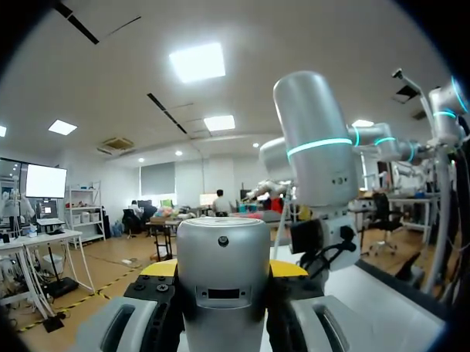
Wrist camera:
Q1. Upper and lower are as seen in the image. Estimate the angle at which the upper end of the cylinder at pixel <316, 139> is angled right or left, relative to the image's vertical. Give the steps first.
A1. Ends: upper <291, 73>; lower <330, 208>
Result: Left by 16°

